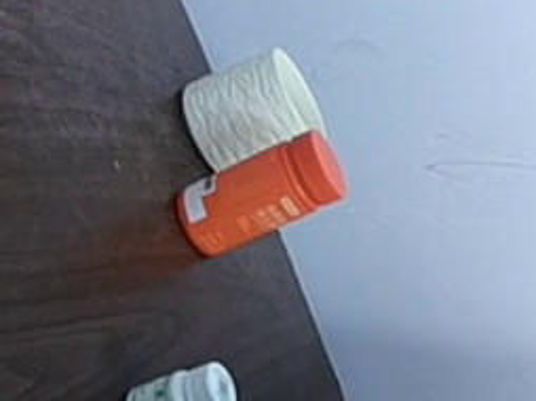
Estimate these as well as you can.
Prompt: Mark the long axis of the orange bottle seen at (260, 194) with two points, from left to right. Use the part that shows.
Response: (185, 230) and (336, 160)

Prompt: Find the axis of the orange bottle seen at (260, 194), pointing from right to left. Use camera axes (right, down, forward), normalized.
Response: x=-0.86, y=0.40, z=0.32

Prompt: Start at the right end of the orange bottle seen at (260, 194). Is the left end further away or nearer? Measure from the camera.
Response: further away

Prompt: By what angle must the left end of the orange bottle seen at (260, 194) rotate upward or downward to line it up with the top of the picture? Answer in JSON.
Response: {"turn": "up", "degrees": 25}

